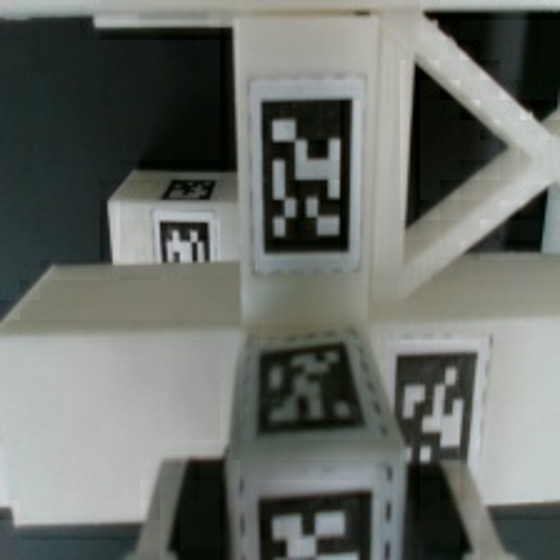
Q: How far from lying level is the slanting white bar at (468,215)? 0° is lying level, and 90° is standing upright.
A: 1 degree.
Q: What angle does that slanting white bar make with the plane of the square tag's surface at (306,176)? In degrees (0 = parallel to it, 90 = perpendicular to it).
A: 1 degree.
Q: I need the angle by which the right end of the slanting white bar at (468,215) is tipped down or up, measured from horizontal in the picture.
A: 37 degrees up.
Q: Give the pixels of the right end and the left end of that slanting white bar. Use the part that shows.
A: (552,151) and (395,270)
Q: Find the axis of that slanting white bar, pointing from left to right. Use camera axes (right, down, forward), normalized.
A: (0.90, -0.40, -0.15)
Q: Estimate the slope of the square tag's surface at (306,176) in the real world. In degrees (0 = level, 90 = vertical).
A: 2 degrees.
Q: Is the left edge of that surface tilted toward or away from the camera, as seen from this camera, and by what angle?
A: 4 degrees toward the camera.
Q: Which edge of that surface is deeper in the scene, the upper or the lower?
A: The lower edge.
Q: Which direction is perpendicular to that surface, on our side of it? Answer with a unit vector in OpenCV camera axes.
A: (0.01, 0.34, -0.94)
